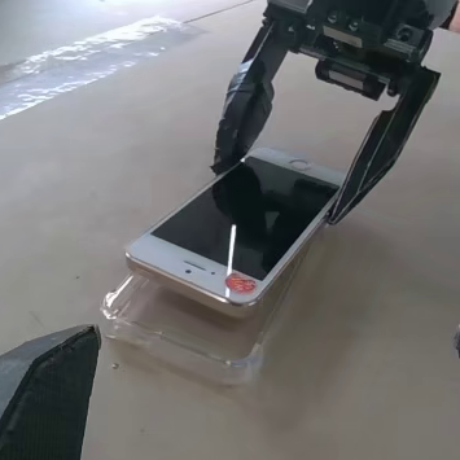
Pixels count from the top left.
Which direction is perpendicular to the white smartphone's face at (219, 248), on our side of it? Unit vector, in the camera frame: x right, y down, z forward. x=0.11, y=-0.82, z=-0.57
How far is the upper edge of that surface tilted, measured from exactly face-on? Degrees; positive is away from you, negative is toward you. 53
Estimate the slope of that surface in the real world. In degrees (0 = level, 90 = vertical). 2°
